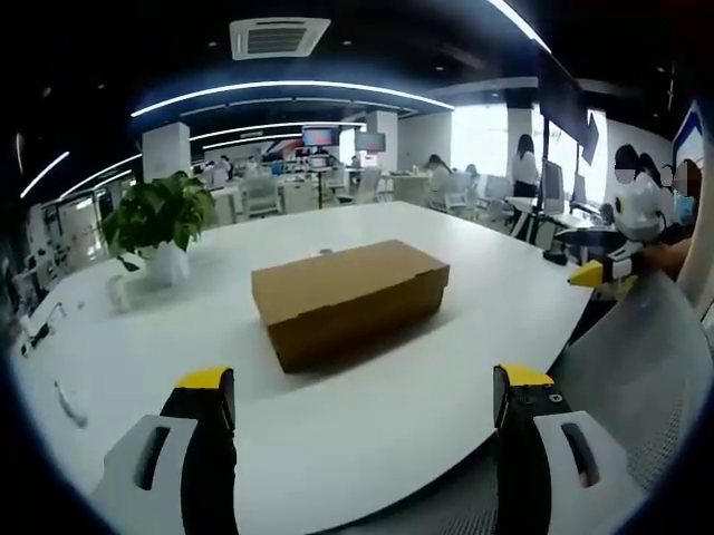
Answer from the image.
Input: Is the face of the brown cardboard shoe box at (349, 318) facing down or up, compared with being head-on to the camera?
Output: Down
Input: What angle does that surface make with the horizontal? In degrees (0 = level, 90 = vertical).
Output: 88°
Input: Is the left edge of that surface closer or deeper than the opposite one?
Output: Closer
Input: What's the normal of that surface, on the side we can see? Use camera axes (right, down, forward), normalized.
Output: (0.48, 0.40, -0.78)
